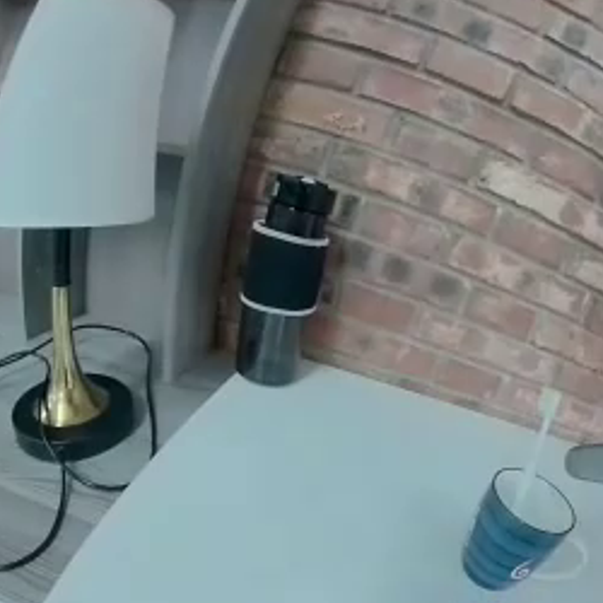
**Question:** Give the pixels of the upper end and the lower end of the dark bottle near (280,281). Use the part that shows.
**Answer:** (309,176) and (261,384)

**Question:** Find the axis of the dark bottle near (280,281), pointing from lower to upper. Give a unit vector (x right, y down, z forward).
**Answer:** (0.23, -0.94, -0.26)

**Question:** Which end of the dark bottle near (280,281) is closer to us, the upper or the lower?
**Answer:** the upper end

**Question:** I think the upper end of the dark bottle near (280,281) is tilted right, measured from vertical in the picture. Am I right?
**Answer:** yep

